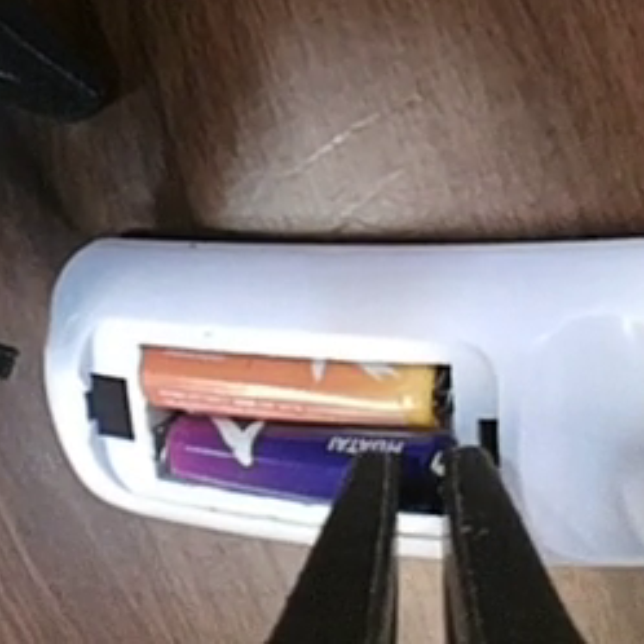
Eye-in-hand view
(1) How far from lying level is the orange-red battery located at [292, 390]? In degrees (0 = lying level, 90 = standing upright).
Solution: 0 degrees
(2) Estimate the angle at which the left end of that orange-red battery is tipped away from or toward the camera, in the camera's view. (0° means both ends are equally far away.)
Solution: Away from the camera by 26 degrees
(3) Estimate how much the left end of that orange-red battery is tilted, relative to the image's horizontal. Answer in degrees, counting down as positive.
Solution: -4
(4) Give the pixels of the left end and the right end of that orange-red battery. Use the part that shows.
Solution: [140, 376] and [446, 396]
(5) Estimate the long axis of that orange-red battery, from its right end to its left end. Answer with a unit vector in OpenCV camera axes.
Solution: [-0.92, -0.02, 0.39]
